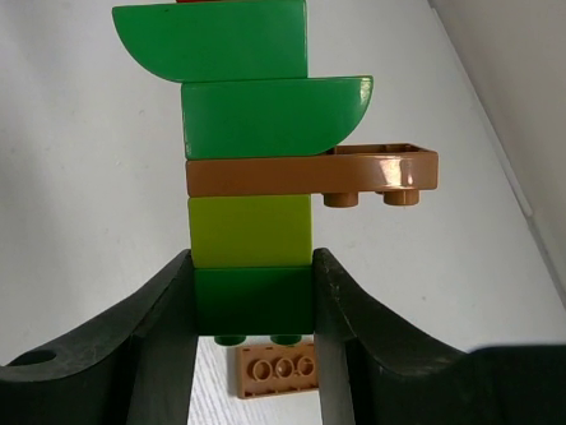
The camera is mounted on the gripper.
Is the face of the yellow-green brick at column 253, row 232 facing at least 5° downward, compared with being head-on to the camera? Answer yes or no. yes
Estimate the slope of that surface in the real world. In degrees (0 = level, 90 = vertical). 39°
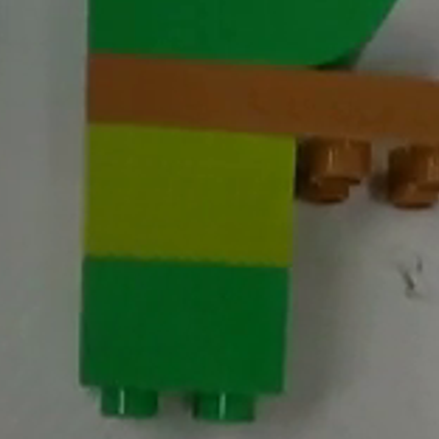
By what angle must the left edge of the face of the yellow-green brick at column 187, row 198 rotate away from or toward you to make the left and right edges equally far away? turn it 4° away from me
